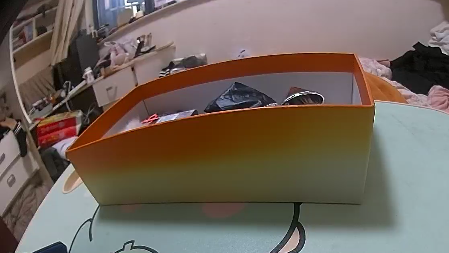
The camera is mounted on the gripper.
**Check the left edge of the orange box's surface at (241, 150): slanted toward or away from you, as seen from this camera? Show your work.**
Normal (right, down, forward): (-0.33, 0.49, -0.81)
Result: Away.

